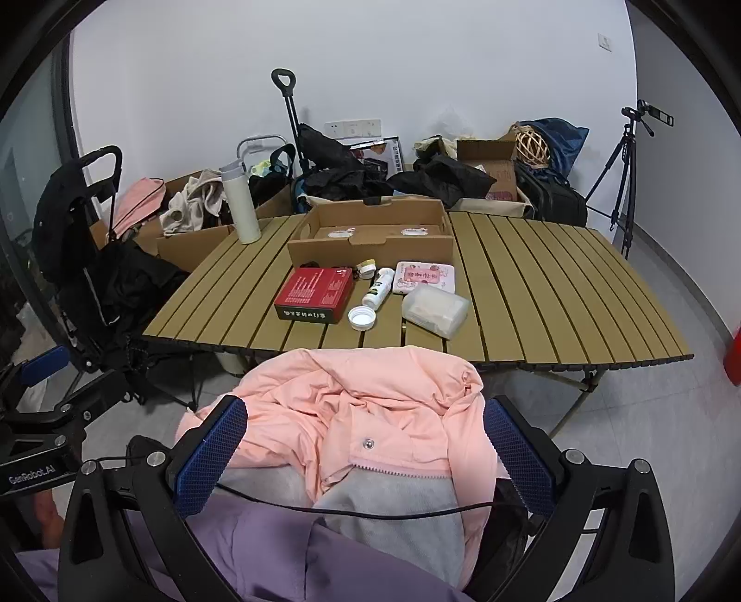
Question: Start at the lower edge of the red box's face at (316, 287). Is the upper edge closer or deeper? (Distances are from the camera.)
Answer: Deeper.

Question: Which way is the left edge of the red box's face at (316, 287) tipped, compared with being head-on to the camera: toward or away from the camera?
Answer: Away from the camera.

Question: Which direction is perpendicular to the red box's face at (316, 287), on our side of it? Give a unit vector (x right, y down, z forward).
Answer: (-0.08, -0.76, -0.65)

